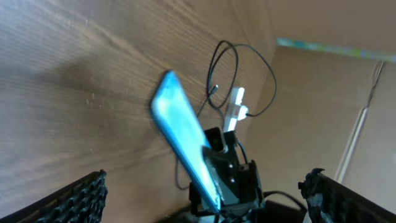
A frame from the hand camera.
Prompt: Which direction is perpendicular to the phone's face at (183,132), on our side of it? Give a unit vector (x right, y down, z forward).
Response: [0.93, -0.28, -0.24]

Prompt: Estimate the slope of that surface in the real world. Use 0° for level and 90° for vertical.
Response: 36°

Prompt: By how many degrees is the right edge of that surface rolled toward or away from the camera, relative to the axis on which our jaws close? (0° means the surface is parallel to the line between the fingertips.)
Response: Away from the camera by 68°

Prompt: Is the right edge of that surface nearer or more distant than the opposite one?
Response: More distant

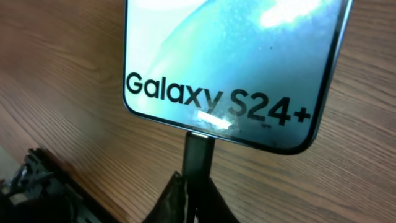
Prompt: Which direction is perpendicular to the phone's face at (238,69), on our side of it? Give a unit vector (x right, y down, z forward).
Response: [-0.30, 0.17, -0.94]

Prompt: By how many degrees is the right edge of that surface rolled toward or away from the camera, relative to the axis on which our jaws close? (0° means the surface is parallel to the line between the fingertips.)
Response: Toward the camera by 17°

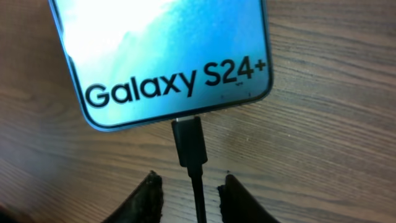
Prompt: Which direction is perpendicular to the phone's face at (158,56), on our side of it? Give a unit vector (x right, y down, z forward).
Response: [0.11, 0.18, -0.98]

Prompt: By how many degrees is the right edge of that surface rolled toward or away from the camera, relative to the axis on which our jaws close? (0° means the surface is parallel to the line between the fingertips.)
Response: Away from the camera by 6°

